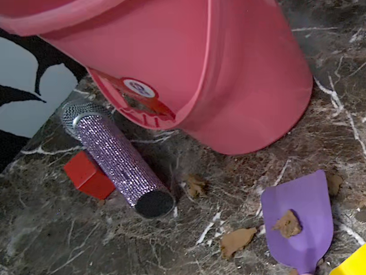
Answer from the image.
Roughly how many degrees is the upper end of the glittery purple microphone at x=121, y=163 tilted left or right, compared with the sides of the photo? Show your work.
Ends: upper x=69, y=100; lower x=163, y=215
Result: left by 39°
